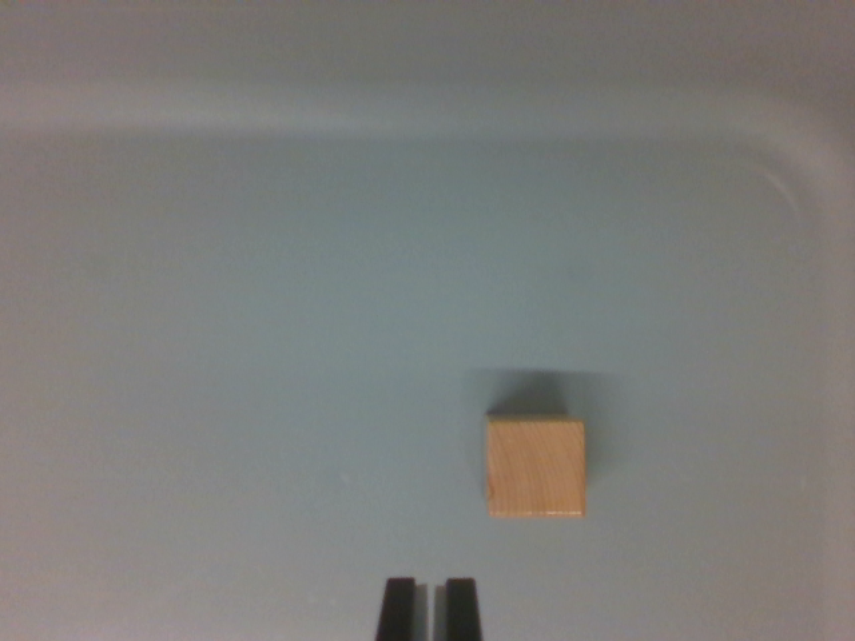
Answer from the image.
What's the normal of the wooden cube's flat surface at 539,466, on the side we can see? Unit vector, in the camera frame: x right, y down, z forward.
[0.02, -0.06, -1.00]

